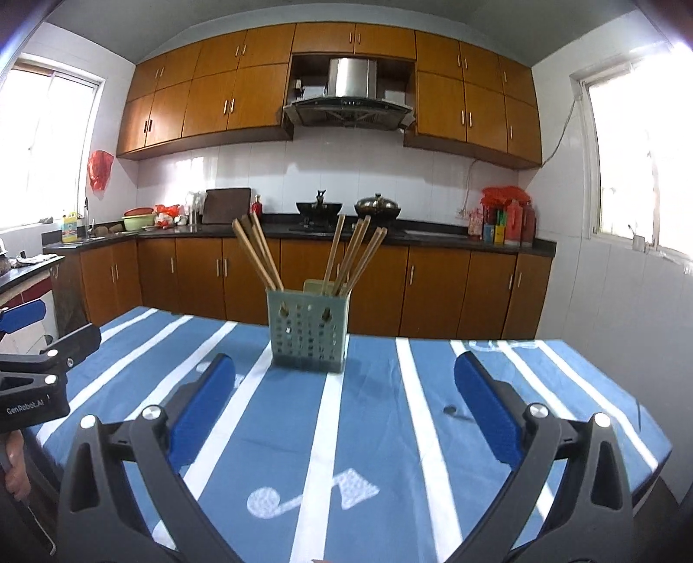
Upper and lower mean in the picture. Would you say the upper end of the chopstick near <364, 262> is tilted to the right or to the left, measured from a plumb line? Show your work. Ends: upper <384, 227>; lower <343, 297>
Axis, lower to upper (right, down, forward): (0.42, -0.74, -0.53)
Up: (0.07, -0.97, -0.25)
Result: To the right
